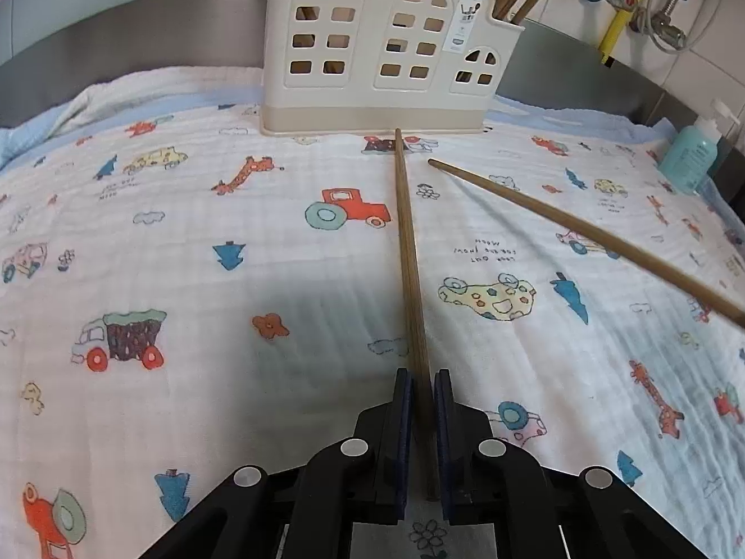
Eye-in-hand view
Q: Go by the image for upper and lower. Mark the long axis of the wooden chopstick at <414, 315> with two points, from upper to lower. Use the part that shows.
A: <396, 128> and <433, 500>
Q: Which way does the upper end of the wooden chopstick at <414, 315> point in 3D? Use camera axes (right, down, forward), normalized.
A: [-0.01, -0.79, 0.62]
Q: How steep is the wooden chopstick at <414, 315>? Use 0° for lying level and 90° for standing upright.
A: 1°.
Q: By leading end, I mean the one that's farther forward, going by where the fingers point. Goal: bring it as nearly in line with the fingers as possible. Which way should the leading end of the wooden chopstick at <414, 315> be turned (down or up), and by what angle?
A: Turn it down by 39°.
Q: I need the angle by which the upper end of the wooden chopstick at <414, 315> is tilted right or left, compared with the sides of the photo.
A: Left by 6°.
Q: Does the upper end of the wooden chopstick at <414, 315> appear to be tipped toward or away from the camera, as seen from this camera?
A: Away.
